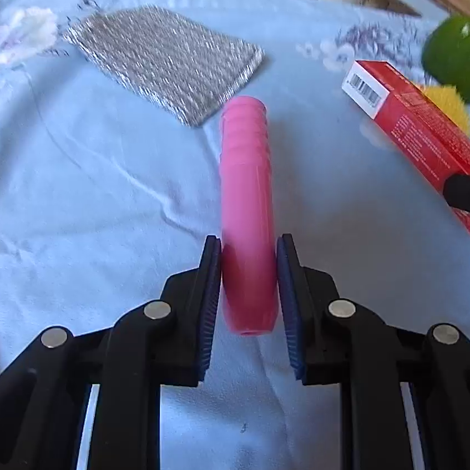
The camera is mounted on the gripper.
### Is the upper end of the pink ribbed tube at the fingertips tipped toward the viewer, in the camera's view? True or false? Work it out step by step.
Ends: upper <243, 95>; lower <251, 335>
Axis, lower to upper (right, down, forward): [-0.01, -0.92, 0.39]
Result: false

